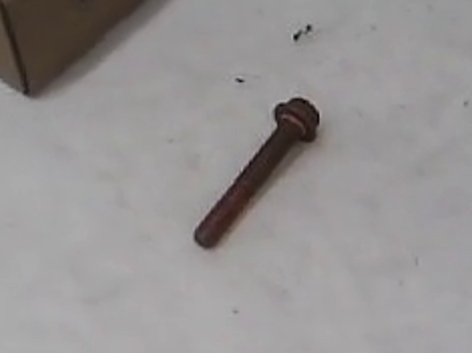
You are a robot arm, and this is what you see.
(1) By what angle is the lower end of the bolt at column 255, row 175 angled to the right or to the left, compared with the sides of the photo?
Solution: To the left by 38°
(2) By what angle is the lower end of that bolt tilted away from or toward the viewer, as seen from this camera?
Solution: Toward the viewer by 27°
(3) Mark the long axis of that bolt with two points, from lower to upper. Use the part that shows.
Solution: column 200, row 245 and column 311, row 103
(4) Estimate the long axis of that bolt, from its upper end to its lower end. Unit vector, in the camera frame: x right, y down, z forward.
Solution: [-0.56, 0.70, -0.43]
